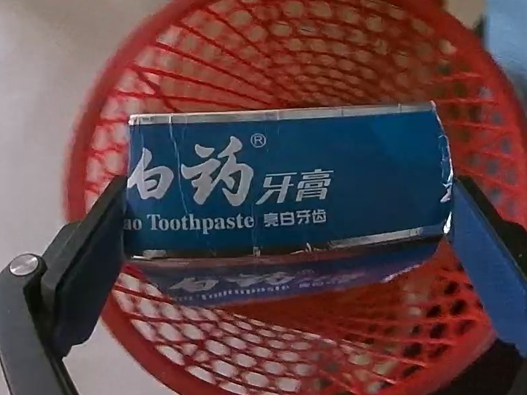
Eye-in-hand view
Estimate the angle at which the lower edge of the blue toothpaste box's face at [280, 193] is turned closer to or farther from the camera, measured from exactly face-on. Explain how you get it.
Normal (right, down, forward): (0.02, -0.06, -1.00)
Result: closer to the camera by 4°
